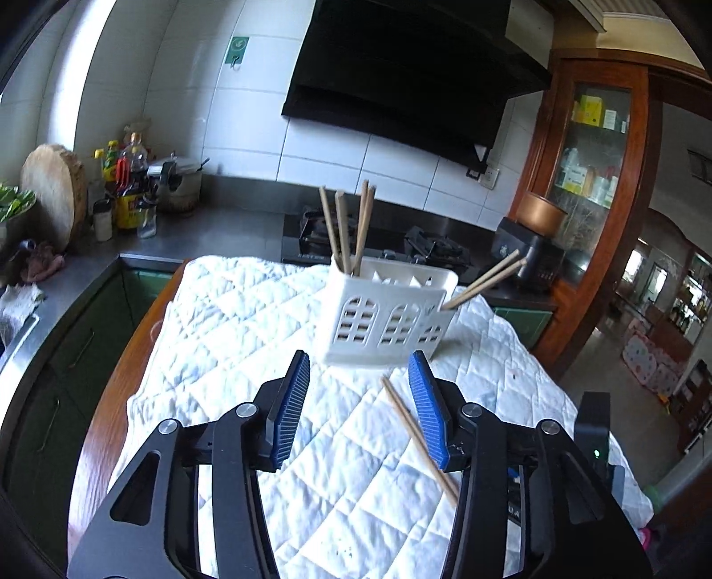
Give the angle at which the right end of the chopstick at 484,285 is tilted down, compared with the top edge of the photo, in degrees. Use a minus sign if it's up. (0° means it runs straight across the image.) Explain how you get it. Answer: Ends: right 527,260; left 441,309
Result: -30
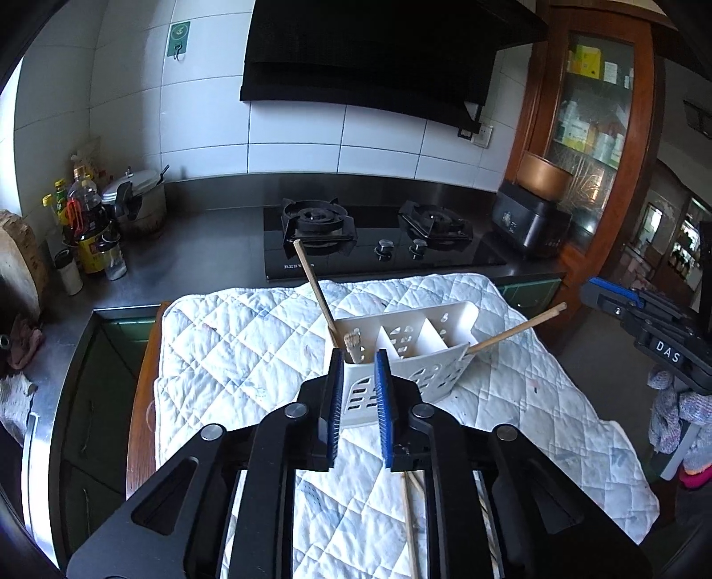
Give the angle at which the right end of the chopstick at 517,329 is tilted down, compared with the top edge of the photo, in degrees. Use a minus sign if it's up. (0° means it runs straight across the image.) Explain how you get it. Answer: Ends: right 566,304; left 466,352
Result: -25
